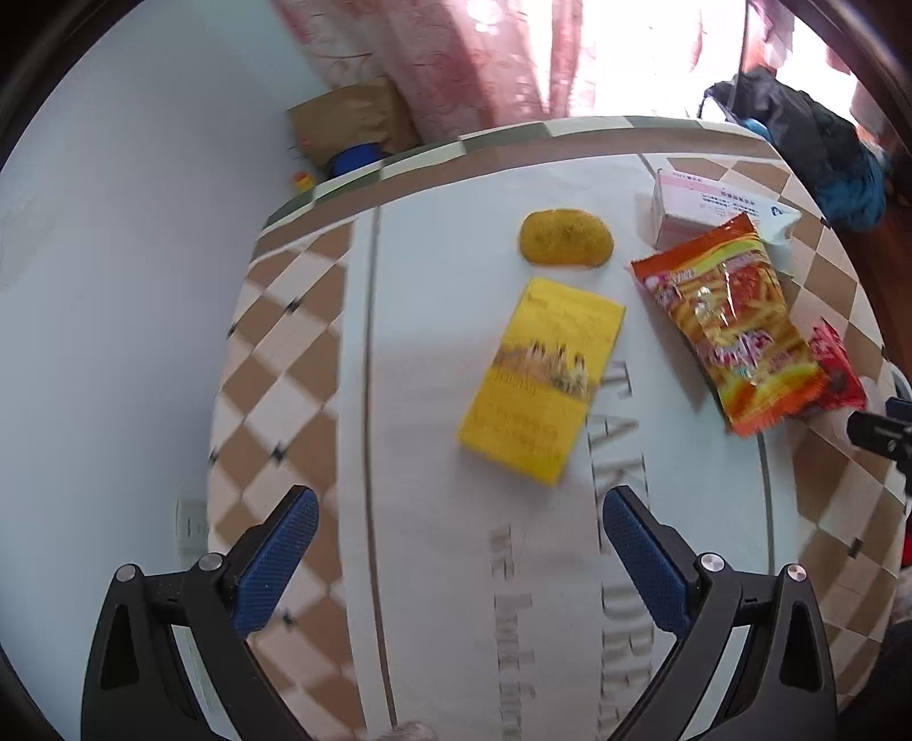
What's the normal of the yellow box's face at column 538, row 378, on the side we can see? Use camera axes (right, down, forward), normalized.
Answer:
[-0.26, -0.33, -0.91]
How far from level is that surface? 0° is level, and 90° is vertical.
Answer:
2°
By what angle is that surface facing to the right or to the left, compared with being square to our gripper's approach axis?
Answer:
18° left
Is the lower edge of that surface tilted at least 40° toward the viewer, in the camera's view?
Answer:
Nope
